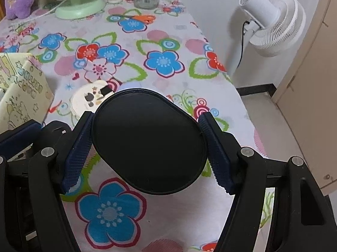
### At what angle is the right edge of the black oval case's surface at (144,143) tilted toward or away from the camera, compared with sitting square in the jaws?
Toward by 4 degrees

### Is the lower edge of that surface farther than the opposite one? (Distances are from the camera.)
No

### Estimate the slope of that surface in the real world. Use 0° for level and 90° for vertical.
9 degrees

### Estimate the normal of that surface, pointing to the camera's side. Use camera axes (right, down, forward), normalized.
x=0.04, y=-0.38, z=-0.93

